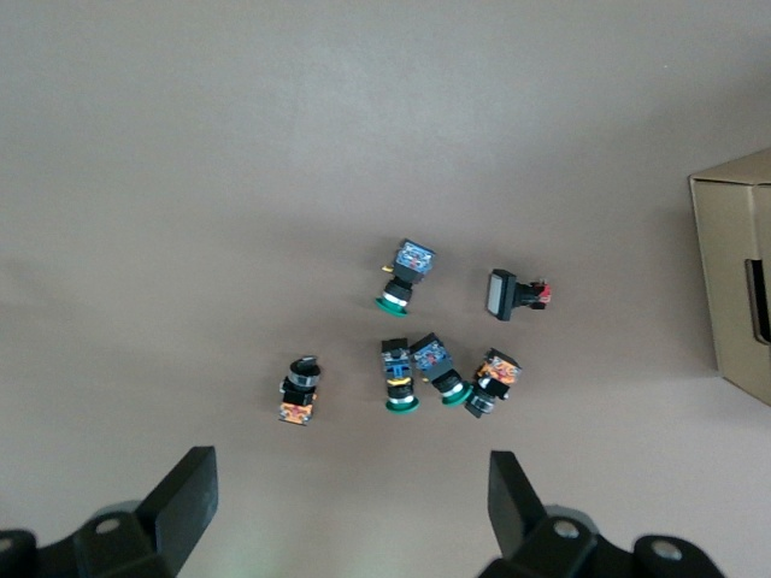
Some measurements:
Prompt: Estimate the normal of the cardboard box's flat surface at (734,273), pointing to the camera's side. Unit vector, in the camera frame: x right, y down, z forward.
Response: (-0.95, 0.30, 0.09)

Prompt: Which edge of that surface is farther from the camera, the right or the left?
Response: left

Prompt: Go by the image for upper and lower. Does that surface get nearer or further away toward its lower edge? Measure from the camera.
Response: further away

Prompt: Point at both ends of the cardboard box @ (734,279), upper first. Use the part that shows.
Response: (726,157) and (741,401)

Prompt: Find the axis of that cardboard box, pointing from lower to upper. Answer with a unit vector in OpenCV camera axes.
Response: (-0.31, -0.89, -0.33)

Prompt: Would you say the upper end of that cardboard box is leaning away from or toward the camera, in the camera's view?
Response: toward

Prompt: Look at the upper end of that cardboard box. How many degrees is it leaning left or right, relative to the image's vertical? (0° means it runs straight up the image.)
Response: 4 degrees left

